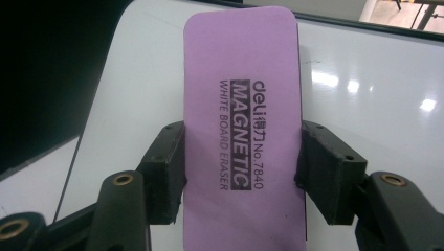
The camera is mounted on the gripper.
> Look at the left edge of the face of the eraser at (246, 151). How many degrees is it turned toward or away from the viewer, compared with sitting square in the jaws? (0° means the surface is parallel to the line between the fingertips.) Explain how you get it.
Normal (right, down, forward): x=-0.11, y=-0.04, z=-0.99
Line between the fingertips: x=1.00, y=0.01, z=0.01
Result: 7° away from the viewer
